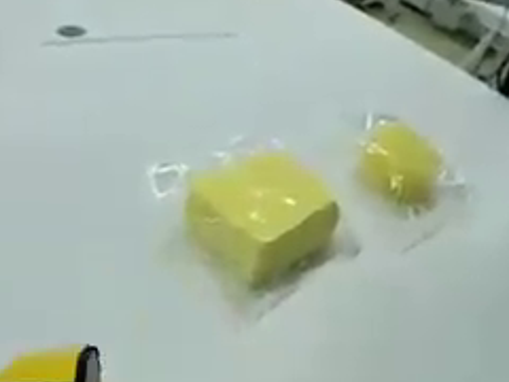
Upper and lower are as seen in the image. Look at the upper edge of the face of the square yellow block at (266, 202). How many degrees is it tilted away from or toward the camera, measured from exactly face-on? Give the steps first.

Normal (right, down, forward): x=0.18, y=-0.76, z=-0.62
Result: 49 degrees away

